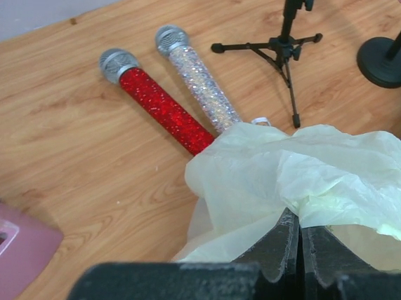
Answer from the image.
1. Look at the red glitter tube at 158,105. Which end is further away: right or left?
left
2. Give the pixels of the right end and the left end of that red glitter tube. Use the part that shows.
204,150 and 105,52
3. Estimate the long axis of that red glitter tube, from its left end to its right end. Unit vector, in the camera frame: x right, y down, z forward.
(0.66, 0.69, -0.31)
